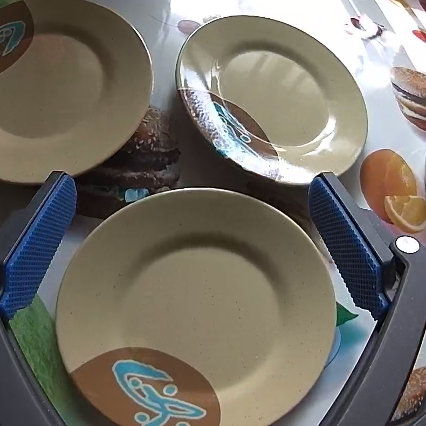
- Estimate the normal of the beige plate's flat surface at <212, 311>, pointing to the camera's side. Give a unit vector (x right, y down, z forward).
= (0.25, -0.24, -0.94)
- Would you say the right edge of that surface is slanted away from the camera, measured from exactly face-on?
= yes
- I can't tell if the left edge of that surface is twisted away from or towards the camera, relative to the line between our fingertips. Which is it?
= towards
